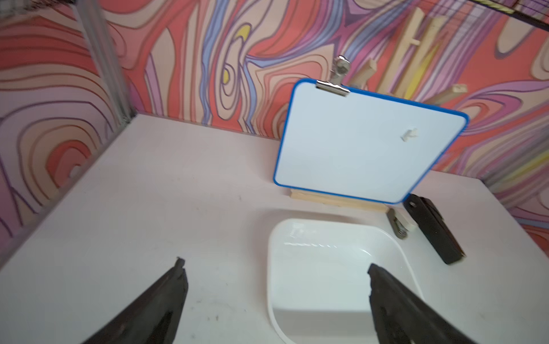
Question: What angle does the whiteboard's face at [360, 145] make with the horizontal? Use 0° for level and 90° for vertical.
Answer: 81 deg

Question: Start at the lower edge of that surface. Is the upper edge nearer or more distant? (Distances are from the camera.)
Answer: nearer

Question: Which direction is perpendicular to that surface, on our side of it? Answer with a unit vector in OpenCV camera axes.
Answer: x=-0.05, y=0.61, z=-0.79

